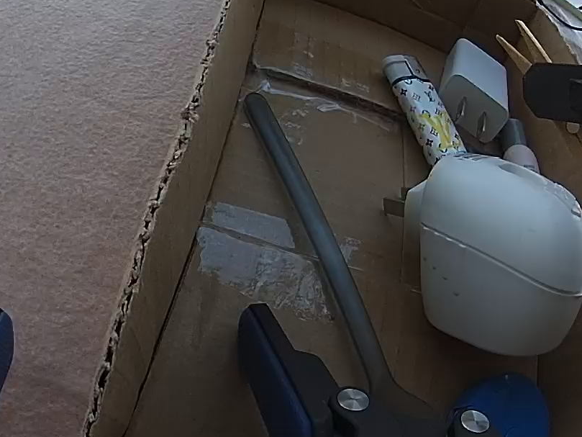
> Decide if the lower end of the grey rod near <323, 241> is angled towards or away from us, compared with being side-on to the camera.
towards
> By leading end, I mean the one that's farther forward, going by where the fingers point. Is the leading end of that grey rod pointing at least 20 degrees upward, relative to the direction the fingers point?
yes
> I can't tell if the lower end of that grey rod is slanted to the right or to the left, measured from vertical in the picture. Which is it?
right
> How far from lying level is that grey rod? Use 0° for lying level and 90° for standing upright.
0 degrees
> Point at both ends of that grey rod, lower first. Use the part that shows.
<383, 394> and <249, 94>
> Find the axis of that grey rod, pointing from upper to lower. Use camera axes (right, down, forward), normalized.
[0.40, 0.85, -0.35]
